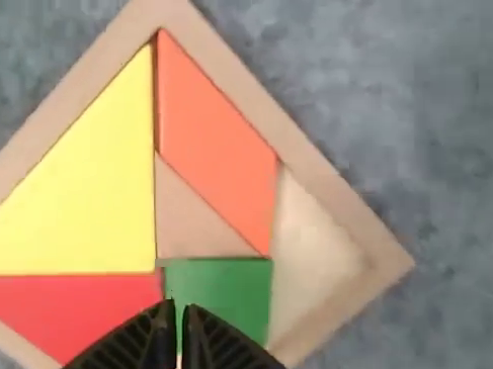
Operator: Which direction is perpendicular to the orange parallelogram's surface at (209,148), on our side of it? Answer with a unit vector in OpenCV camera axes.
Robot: (0.22, 0.13, -0.97)
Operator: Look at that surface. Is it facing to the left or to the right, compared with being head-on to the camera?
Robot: right
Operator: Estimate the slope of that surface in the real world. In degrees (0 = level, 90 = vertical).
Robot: 5°
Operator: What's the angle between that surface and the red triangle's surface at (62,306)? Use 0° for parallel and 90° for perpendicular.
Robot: 5°
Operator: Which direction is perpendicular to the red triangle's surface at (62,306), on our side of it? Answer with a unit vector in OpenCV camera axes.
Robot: (0.15, 0.19, -0.97)
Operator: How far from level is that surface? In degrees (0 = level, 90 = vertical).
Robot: 1°
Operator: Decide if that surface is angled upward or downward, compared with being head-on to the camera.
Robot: down
